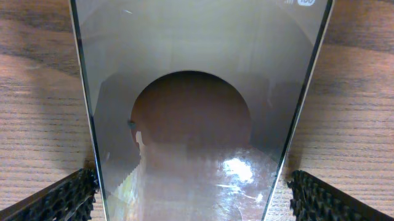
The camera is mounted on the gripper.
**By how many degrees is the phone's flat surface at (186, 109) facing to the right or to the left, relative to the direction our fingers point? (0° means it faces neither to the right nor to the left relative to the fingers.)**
right by 2°

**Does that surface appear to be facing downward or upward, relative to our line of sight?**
down

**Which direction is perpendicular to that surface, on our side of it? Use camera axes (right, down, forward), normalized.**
(0.02, 0.40, -0.92)

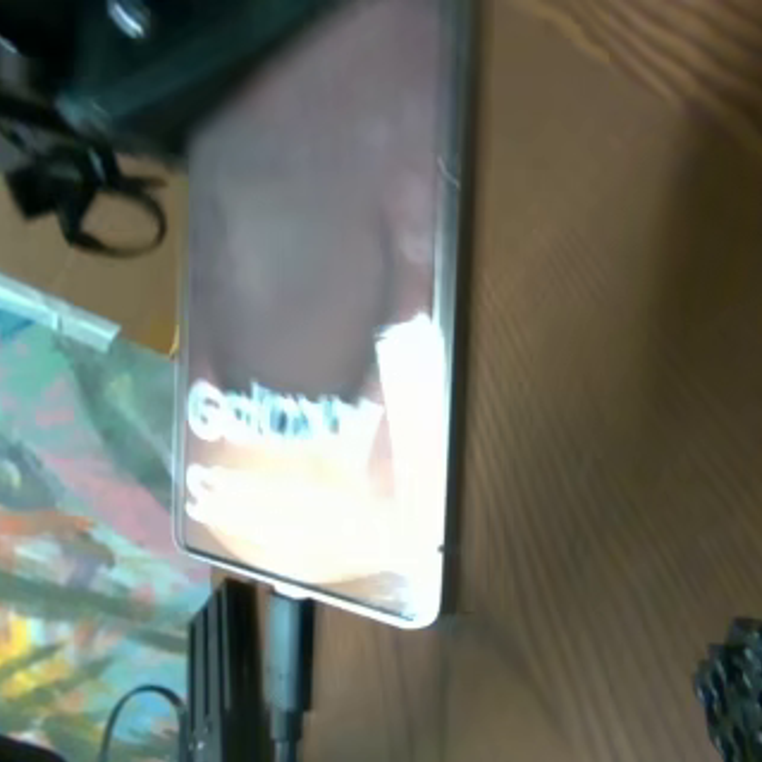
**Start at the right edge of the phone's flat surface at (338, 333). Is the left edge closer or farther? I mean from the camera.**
farther

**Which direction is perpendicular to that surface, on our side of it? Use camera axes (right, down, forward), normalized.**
(-0.64, -0.02, -0.77)

